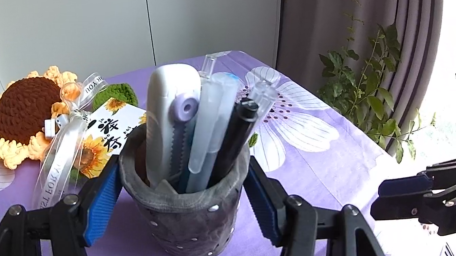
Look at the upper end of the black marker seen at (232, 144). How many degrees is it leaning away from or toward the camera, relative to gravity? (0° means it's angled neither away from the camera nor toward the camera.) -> 2 degrees away from the camera
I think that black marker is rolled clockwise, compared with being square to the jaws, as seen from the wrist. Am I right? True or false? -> true
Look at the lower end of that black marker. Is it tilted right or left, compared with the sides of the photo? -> left
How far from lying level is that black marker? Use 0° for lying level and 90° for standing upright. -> 78 degrees
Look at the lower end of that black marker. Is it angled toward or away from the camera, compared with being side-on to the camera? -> away from the camera
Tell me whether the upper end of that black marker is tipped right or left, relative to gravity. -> right
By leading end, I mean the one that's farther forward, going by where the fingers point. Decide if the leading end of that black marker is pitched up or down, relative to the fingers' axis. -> down
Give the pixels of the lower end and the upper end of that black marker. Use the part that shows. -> (212, 189) and (250, 99)
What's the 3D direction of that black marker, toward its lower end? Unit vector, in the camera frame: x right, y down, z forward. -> (-0.27, 0.74, 0.62)
